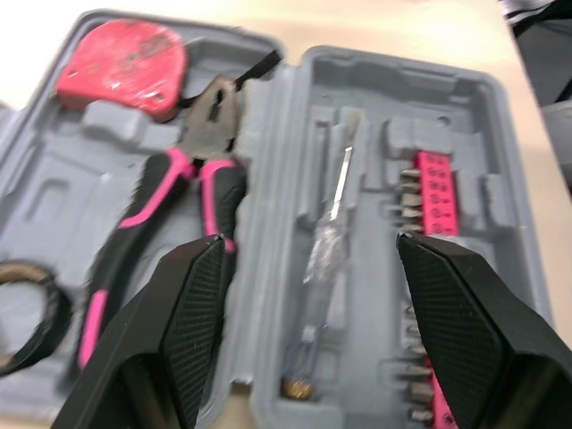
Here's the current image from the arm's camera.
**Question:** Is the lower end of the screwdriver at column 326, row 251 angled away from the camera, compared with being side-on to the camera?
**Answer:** No

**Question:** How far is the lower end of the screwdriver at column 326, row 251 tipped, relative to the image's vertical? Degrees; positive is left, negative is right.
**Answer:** 12

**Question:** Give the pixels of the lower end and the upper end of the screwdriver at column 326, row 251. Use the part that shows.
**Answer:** column 294, row 399 and column 356, row 112

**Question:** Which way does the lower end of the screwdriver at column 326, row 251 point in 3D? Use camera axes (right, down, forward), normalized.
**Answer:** [-0.24, 0.89, -0.40]

